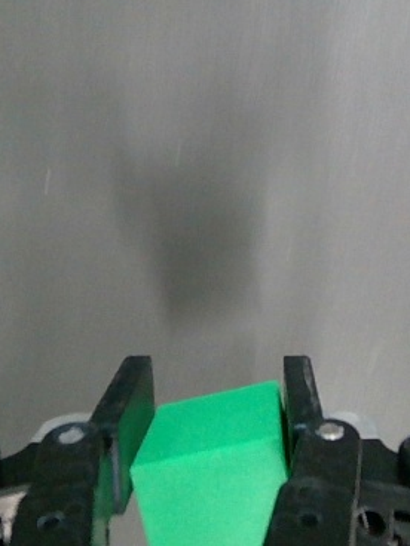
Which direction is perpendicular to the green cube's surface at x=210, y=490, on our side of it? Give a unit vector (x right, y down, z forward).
[-0.04, 0.25, -0.97]
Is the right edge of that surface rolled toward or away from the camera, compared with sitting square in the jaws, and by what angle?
3 degrees away
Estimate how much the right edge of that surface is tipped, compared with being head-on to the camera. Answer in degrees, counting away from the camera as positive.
-1
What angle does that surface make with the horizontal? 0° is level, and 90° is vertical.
2 degrees
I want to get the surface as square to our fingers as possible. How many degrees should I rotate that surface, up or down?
turn it 2 degrees up
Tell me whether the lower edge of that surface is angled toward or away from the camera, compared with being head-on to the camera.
away
